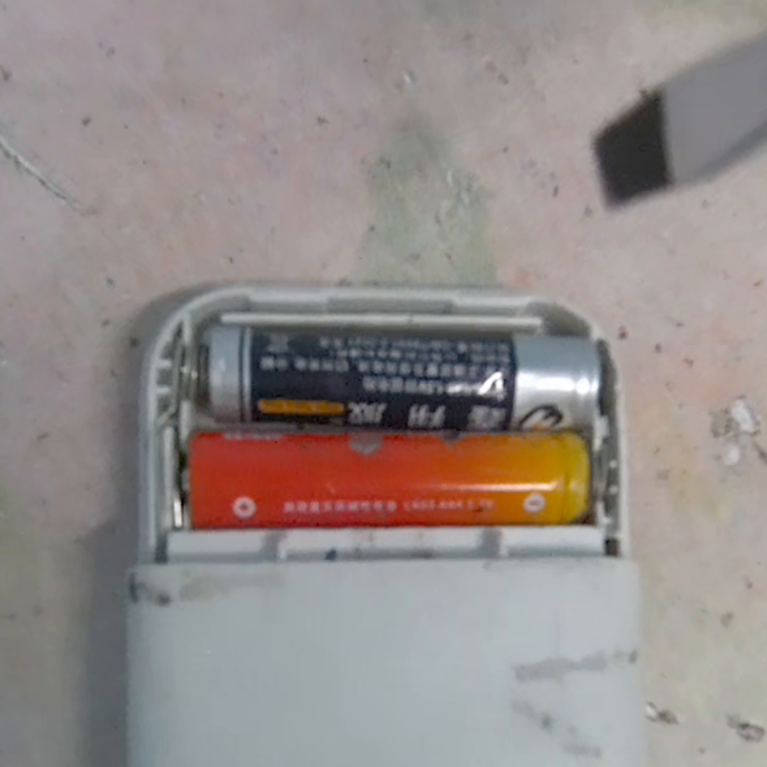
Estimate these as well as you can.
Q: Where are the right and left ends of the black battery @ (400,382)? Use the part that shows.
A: (603,387) and (198,377)
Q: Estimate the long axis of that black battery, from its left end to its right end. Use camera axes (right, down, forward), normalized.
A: (1.00, 0.02, 0.07)
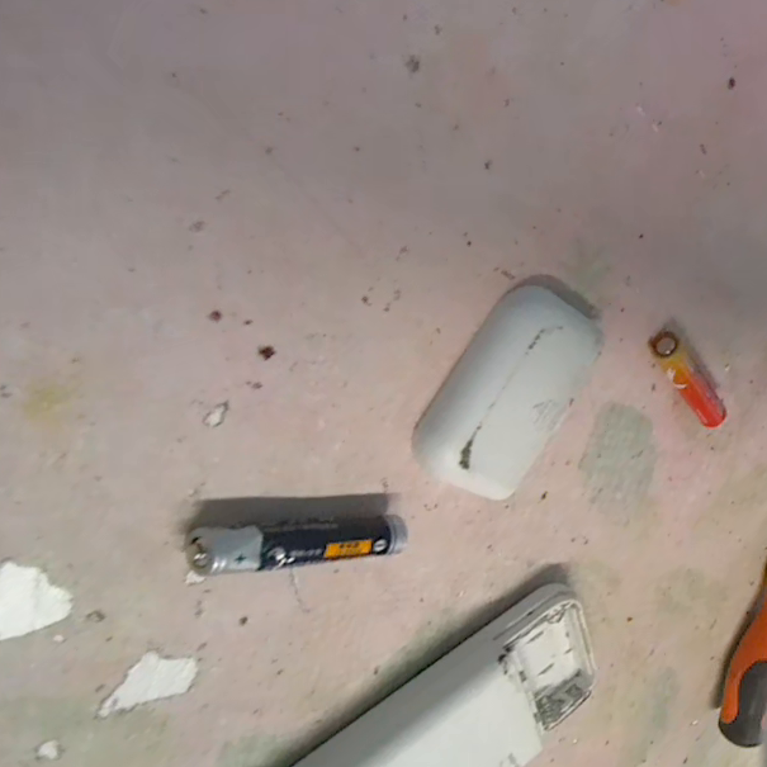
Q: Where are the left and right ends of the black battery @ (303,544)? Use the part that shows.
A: (187,556) and (406,533)
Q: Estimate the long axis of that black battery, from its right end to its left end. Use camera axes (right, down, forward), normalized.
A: (-0.82, -0.04, -0.57)
